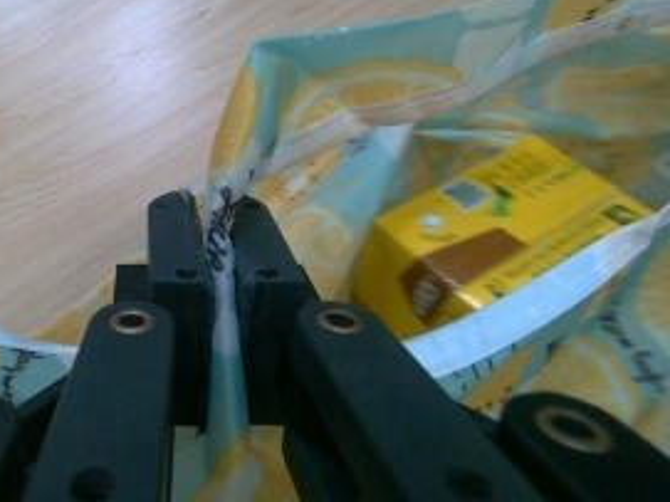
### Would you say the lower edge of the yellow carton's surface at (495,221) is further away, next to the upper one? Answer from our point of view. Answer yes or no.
no

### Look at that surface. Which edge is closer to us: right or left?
left

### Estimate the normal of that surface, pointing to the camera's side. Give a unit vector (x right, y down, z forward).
(0.17, -0.55, -0.82)

